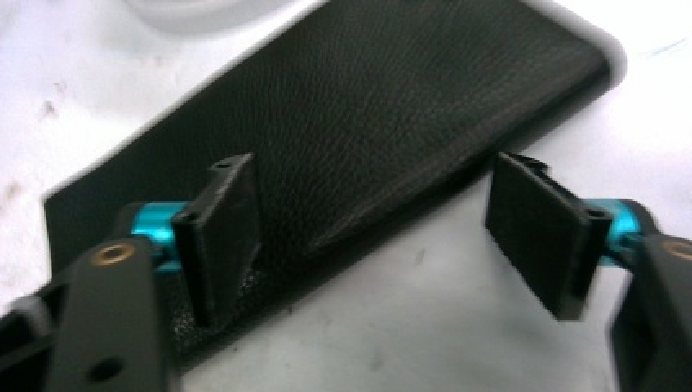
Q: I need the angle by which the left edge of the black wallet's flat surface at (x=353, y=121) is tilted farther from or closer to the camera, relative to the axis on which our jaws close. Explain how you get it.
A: Normal (right, down, forward): x=-0.30, y=-0.38, z=-0.88
Line between the fingertips: x=1.00, y=0.01, z=0.01
Result: 18 deg farther
